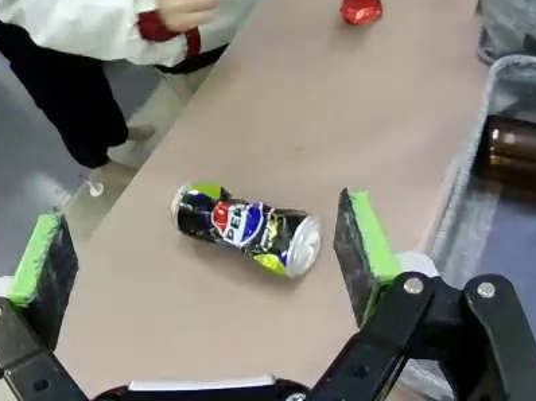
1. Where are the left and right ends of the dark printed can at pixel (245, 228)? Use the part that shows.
(174, 198) and (316, 256)
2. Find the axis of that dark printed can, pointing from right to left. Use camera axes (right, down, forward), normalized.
(-0.84, -0.30, 0.44)
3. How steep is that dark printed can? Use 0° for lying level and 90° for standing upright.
1 deg.
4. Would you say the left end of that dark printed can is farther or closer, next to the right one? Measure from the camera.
Farther.
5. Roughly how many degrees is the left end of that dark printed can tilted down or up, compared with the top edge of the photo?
Up by 22 deg.
